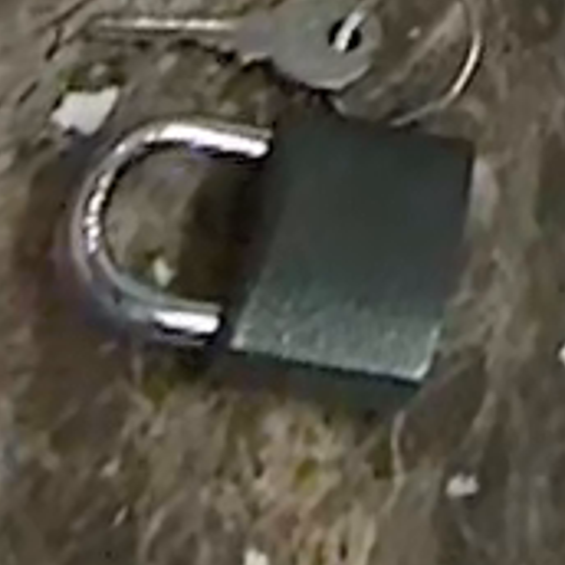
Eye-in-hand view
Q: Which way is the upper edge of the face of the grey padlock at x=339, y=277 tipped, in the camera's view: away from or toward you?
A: Away from me
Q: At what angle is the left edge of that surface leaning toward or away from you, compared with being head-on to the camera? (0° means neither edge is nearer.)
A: Toward me by 23 deg
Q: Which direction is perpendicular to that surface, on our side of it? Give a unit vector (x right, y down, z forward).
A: x=0.36, y=-0.35, z=-0.86
